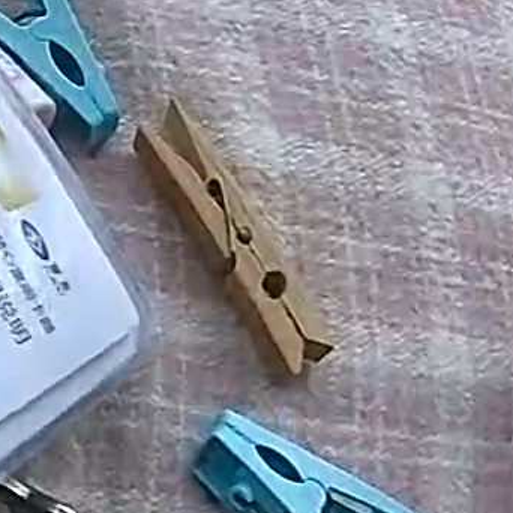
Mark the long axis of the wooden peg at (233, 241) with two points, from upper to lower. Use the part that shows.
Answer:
(151, 115) and (305, 374)
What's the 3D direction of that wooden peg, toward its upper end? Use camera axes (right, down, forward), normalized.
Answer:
[-0.53, -0.83, 0.16]
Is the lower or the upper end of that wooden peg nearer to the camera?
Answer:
The lower end
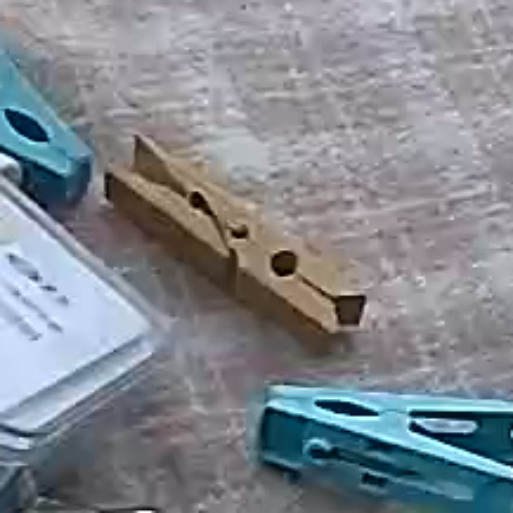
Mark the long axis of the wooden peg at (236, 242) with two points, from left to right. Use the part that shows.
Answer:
(113, 159) and (358, 326)
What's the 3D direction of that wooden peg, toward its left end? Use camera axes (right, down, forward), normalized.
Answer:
[-0.79, -0.54, 0.29]
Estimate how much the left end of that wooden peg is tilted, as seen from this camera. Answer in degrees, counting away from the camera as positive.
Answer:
18
